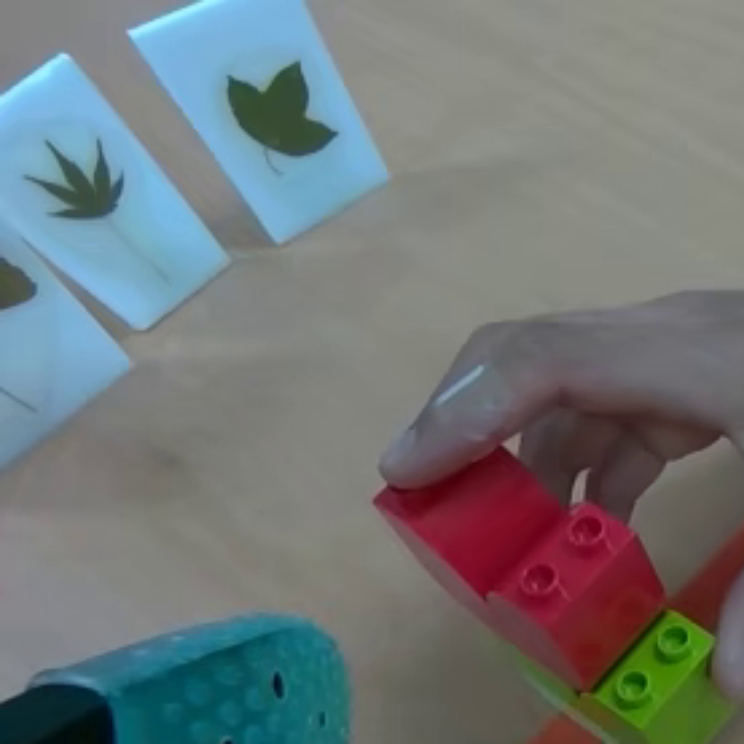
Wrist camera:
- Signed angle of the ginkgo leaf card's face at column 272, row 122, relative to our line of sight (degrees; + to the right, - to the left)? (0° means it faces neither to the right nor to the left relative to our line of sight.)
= 17
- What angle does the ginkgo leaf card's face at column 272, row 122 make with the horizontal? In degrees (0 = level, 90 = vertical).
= 83 degrees
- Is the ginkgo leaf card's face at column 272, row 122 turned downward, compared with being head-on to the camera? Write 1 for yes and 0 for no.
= 1
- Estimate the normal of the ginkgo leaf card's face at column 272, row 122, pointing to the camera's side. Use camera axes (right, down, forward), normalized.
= [0.35, 0.39, -0.85]
